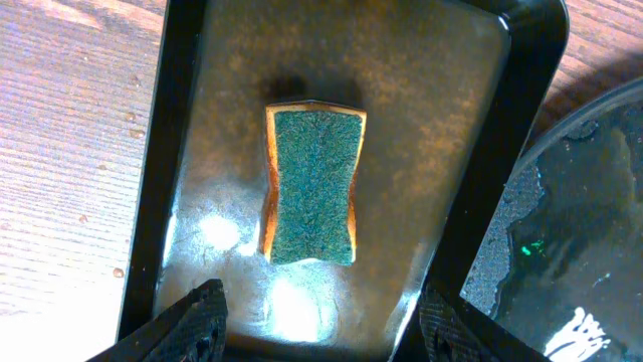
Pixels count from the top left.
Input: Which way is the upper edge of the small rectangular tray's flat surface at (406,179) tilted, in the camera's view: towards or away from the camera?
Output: Towards the camera
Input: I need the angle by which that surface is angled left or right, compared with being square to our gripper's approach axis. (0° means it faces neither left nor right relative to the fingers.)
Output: 7° right
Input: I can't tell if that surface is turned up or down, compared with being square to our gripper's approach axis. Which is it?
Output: Up
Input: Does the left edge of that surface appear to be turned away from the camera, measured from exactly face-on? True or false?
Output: False
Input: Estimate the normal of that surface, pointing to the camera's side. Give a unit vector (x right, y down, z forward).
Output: x=0.11, y=0.27, z=-0.96
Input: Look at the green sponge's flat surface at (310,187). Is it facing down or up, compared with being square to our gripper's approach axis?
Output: Up
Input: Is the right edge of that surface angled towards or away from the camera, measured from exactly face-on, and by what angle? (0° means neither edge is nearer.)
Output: 4° away from the camera
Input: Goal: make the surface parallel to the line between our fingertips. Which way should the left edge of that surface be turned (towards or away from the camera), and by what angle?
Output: Turn it 7° away from the camera
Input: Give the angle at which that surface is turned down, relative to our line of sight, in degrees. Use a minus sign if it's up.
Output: 16
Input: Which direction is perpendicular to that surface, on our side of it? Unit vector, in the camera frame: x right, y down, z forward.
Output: x=0.10, y=0.25, z=-0.96
